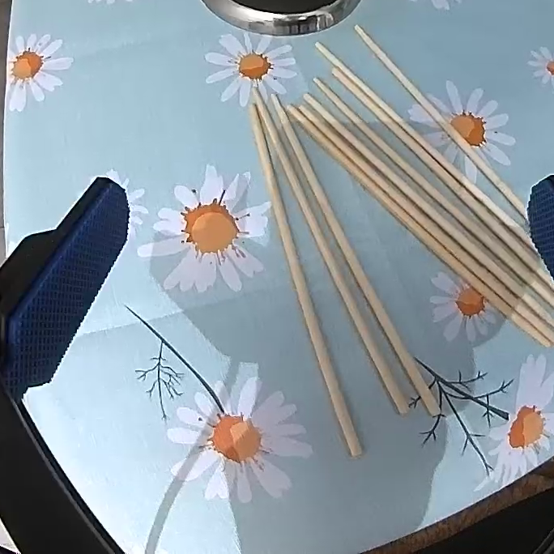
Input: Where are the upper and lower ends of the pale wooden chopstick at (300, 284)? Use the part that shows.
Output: (251, 105) and (357, 456)
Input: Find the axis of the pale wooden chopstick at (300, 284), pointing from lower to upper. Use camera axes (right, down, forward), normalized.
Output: x=-0.24, y=-0.94, z=0.23
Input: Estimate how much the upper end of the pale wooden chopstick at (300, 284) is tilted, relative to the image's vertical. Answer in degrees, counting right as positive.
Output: -17
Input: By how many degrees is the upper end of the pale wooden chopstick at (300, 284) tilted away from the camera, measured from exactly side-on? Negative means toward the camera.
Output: 14
